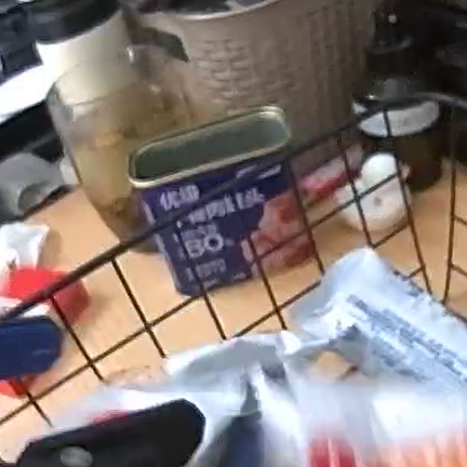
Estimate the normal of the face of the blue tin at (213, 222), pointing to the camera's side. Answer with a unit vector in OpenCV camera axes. x=0.13, y=0.57, z=-0.81
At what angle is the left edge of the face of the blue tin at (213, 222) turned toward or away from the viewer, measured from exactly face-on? Toward by 7 degrees
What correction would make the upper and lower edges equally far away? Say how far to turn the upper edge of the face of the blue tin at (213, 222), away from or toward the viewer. Turn it away from the viewer by 34 degrees
